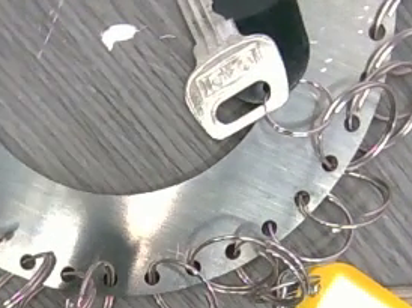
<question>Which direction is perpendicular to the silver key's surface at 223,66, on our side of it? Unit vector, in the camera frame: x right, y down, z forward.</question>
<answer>[-0.19, -0.17, -0.97]</answer>
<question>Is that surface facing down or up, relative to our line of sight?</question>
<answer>up</answer>
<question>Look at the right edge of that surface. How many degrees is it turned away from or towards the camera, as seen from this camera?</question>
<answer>towards by 10°</answer>
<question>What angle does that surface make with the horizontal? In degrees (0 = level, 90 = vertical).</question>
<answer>24°</answer>
